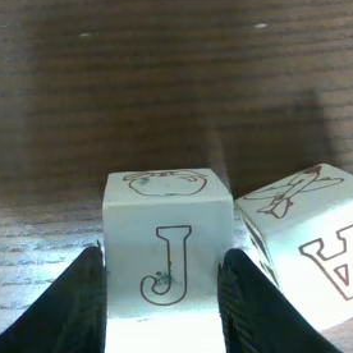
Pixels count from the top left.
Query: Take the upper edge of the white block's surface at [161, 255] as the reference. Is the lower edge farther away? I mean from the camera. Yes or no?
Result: Yes.
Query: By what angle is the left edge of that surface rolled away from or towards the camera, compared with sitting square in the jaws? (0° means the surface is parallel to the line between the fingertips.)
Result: 3 degrees towards.
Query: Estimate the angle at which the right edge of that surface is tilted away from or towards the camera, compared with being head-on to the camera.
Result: 4 degrees away.
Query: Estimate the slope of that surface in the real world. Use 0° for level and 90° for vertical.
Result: 9 degrees.
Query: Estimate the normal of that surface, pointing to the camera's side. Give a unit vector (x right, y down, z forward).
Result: x=0.09, y=0.10, z=-0.99
